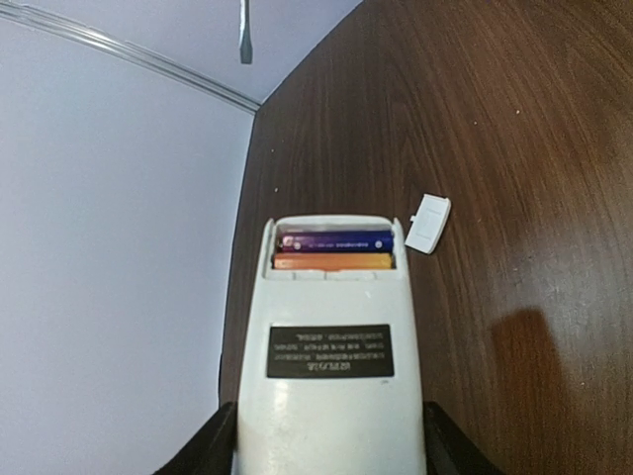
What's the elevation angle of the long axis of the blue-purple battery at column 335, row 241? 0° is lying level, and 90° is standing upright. 48°
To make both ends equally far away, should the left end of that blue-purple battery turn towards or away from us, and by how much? turn it towards us by 1°
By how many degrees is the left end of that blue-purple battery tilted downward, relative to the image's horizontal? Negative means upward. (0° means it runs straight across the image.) 1
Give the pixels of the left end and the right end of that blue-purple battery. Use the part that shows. column 278, row 242 and column 393, row 241
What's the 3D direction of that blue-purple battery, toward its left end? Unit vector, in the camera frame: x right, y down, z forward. (-1.00, 0.01, 0.07)
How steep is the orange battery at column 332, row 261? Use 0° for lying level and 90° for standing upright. 50°
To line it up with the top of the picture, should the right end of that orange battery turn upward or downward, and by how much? 0°
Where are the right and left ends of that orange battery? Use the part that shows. column 391, row 261 and column 274, row 261
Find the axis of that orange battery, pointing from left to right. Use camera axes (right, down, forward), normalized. (1.00, 0.00, -0.03)
